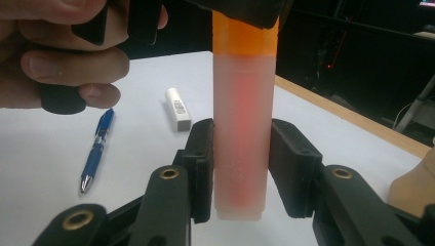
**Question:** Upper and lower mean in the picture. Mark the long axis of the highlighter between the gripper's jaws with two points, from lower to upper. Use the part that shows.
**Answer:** (238,220) and (248,10)

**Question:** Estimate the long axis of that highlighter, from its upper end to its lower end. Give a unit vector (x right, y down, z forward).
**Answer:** (-0.04, 0.99, 0.10)

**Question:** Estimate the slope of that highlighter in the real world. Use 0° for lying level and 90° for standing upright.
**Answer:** 61°.

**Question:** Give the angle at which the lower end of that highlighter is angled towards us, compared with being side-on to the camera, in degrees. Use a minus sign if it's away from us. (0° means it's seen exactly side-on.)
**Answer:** -5

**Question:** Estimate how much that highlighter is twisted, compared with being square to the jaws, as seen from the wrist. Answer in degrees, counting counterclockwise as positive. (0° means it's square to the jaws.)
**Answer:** -2

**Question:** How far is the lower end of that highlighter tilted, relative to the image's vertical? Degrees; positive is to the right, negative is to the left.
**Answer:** -3

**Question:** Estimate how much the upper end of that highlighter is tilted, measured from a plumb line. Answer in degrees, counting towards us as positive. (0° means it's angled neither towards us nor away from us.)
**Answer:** -27

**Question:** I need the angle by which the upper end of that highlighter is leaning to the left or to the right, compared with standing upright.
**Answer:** 10° to the left.

